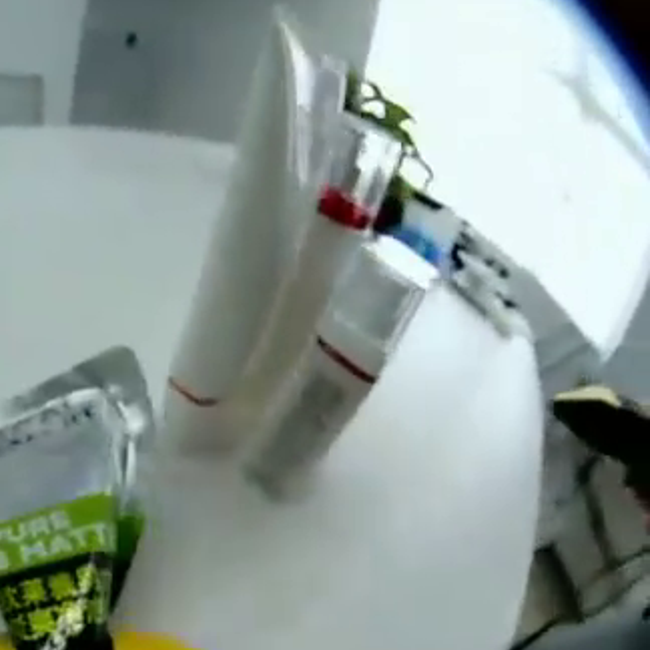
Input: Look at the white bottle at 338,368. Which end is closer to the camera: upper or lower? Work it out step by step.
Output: Ends: lower 261,486; upper 399,244
Axis, upper to lower (right, down, forward): x=-0.46, y=0.82, z=0.34
Result: The upper end
